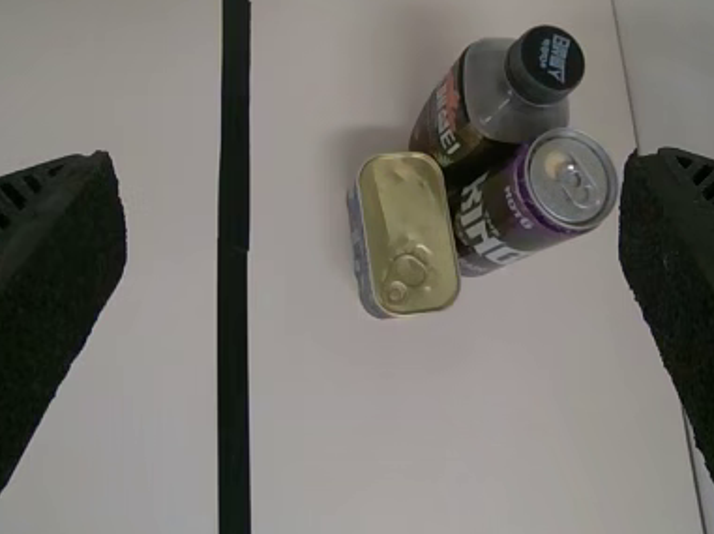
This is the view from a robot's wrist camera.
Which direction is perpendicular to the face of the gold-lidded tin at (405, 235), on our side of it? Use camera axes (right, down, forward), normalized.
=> [0.15, -0.12, -0.98]
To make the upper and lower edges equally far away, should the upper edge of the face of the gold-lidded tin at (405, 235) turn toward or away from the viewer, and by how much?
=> turn it 9 degrees toward the viewer
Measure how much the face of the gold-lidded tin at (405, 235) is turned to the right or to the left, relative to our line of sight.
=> 12 degrees to the right
